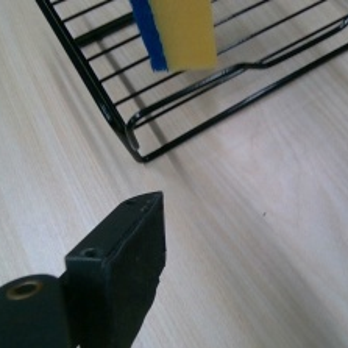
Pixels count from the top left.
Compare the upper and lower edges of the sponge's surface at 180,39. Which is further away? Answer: lower
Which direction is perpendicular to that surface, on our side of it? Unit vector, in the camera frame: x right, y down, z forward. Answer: x=-0.05, y=0.86, z=-0.50
